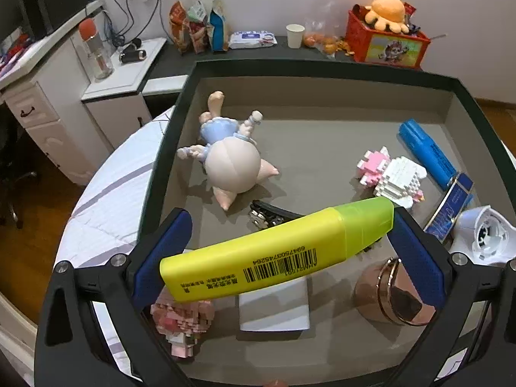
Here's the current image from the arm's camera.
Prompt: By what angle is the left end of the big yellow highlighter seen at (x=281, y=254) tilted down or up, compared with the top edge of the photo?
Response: Down by 19°

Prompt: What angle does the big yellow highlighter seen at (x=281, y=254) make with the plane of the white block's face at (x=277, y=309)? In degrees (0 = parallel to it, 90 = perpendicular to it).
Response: 1°

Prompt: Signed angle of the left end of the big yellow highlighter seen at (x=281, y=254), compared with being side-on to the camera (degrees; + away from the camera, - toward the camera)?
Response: -6

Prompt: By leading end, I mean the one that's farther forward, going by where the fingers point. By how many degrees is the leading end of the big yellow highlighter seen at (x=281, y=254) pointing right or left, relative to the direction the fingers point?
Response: Right by 72°

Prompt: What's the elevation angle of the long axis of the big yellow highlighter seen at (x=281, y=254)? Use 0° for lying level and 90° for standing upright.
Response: 1°

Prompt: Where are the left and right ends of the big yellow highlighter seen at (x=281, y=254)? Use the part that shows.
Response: (x=163, y=285) and (x=394, y=205)

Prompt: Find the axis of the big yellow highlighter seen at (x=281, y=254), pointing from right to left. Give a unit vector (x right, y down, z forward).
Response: [-0.95, 0.30, -0.07]

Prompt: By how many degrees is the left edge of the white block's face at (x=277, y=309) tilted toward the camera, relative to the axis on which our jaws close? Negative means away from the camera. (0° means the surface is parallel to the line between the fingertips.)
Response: 2

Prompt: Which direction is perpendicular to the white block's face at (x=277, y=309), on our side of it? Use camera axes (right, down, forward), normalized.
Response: [-0.06, -0.42, -0.90]

